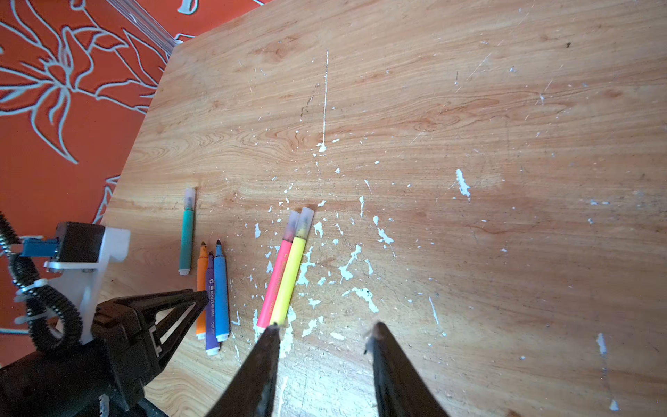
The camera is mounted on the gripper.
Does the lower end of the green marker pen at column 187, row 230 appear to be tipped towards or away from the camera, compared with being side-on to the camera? towards the camera
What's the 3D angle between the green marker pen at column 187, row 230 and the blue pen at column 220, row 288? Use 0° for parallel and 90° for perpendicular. 5 deg
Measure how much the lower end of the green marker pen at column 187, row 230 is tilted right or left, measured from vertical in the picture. 5 deg left
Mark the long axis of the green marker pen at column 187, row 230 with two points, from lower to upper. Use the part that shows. column 184, row 275 and column 191, row 188
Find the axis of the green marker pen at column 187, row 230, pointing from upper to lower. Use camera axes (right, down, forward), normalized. x=0.20, y=0.88, z=-0.42
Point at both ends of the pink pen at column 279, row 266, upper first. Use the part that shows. column 295, row 211 and column 261, row 330
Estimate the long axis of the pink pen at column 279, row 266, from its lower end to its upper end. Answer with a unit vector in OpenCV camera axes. x=0.24, y=-0.94, z=0.25
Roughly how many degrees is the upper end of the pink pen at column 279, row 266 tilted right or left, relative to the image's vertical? 16 deg right
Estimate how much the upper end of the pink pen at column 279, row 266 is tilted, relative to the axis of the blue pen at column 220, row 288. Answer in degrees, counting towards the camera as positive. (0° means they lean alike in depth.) 19
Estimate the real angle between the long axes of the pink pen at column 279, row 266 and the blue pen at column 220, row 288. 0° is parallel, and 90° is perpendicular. 33 deg
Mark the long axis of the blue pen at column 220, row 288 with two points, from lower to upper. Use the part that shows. column 223, row 341 and column 218, row 239
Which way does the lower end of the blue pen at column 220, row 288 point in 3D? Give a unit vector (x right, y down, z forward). x=0.28, y=0.85, z=-0.45
